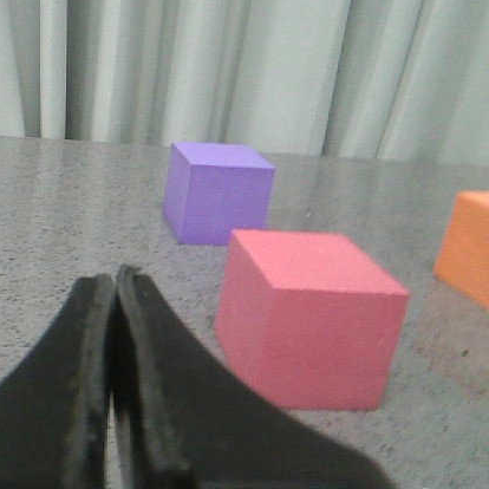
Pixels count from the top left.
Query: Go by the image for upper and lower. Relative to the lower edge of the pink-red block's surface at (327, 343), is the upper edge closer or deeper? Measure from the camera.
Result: Closer
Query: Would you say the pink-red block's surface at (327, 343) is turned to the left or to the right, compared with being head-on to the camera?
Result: To the right
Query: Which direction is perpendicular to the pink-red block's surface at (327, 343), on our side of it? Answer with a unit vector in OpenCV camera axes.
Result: x=0.26, y=0.41, z=-0.87
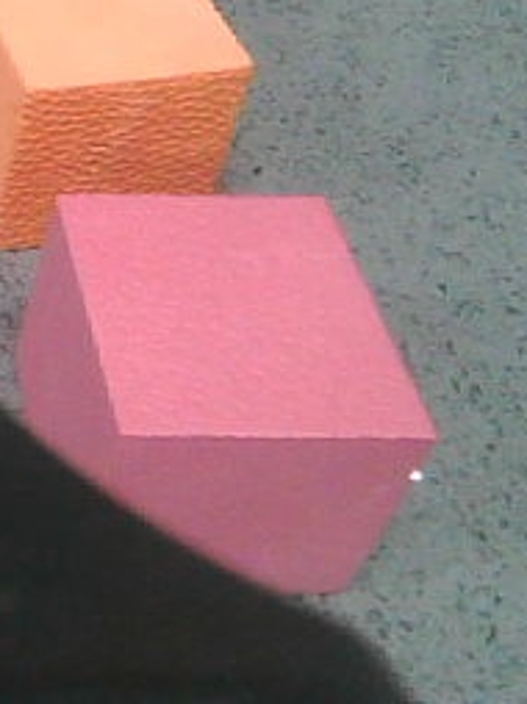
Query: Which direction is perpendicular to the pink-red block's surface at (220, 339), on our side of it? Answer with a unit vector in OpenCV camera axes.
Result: x=0.27, y=-0.60, z=-0.76
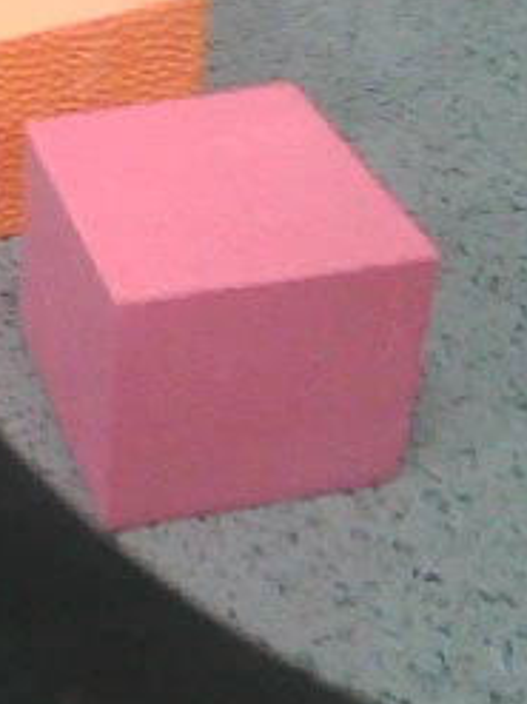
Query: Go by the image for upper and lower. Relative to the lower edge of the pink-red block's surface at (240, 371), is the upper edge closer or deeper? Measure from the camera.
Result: Closer
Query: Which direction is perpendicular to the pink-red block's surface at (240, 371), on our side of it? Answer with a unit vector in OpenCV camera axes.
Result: x=0.37, y=0.66, z=-0.65
